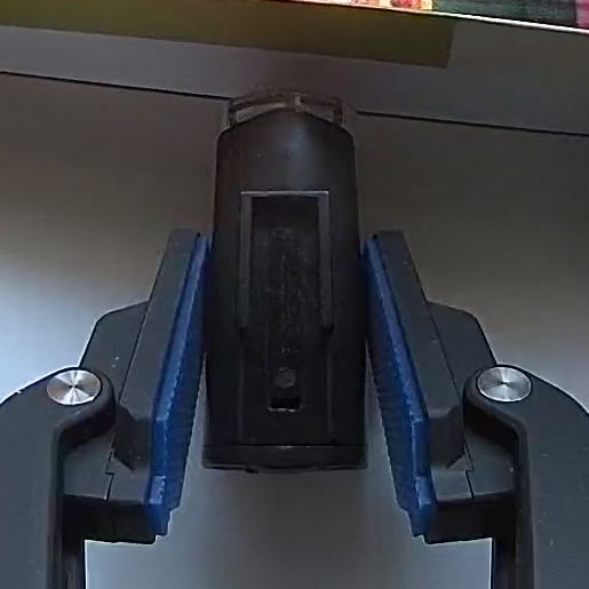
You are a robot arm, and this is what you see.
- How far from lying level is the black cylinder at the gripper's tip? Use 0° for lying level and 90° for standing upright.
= 4°
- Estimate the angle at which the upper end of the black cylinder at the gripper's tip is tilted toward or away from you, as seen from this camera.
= 14° away
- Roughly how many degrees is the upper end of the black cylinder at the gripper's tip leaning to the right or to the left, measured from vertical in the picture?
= 1° right
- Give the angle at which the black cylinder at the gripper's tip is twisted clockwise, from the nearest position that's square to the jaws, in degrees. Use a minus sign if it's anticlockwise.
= 1
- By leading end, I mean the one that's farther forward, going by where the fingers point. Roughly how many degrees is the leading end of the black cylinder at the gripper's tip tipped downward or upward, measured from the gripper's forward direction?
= 46° up
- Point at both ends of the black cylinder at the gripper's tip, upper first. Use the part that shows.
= (288, 93) and (284, 472)
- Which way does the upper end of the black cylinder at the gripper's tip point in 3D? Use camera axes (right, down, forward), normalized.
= (0.01, -0.98, 0.20)
